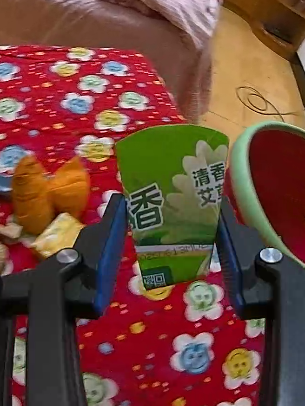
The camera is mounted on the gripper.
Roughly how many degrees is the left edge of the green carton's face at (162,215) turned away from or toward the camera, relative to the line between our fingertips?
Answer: 13° away
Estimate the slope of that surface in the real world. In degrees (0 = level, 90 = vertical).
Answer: 48°
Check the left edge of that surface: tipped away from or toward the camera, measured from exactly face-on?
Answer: away
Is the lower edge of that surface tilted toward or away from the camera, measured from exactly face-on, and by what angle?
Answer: 7° away
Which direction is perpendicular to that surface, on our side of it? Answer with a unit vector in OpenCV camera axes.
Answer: [-0.27, 0.07, -0.96]
